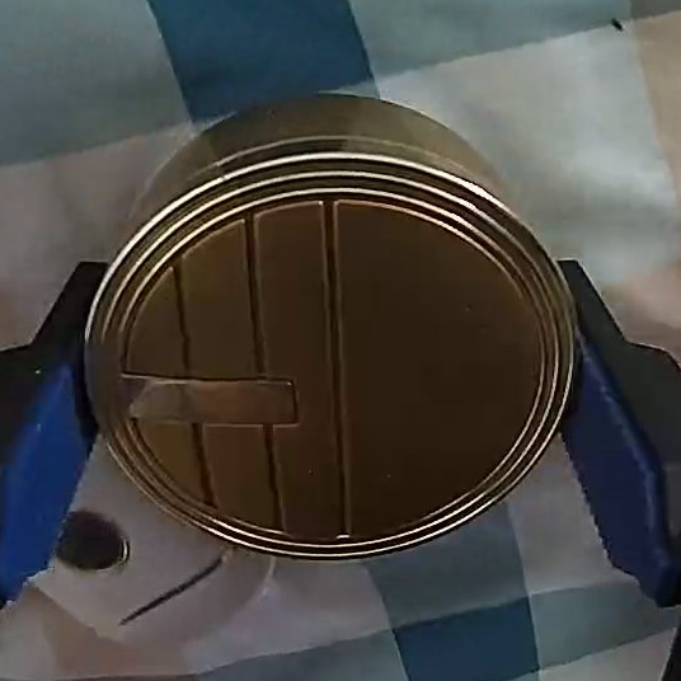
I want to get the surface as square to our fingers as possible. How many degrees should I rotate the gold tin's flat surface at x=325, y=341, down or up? turn it 10° down
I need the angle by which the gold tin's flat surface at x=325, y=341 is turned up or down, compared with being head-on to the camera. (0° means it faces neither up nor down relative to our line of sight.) 25° down
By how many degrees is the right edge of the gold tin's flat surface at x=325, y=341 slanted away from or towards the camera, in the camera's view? 1° away from the camera
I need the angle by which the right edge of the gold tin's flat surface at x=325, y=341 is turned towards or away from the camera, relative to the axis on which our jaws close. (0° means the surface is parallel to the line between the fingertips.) 0°
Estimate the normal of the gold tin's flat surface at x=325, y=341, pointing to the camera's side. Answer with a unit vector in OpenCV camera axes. [0.03, 0.42, -0.91]
